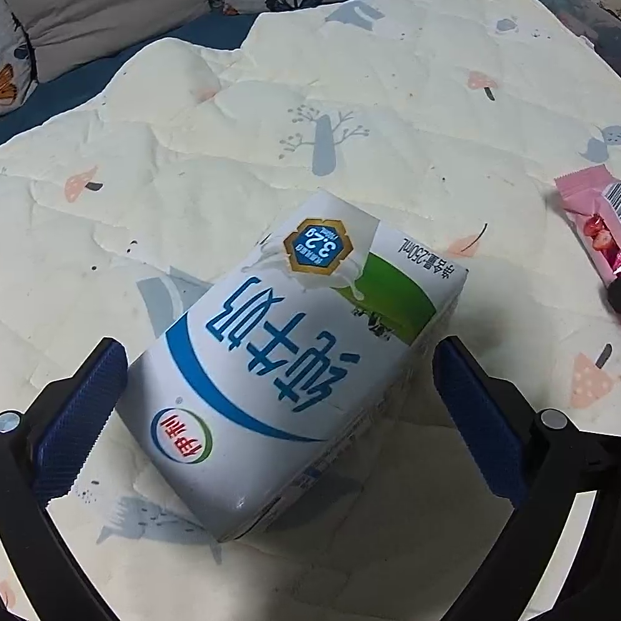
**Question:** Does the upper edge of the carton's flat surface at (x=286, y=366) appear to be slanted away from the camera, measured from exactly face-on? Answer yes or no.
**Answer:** yes

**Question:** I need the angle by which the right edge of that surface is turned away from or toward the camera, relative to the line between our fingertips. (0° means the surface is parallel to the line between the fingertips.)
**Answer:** 8° toward

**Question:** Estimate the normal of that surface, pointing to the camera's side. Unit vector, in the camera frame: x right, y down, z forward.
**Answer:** (-0.06, -0.38, -0.92)

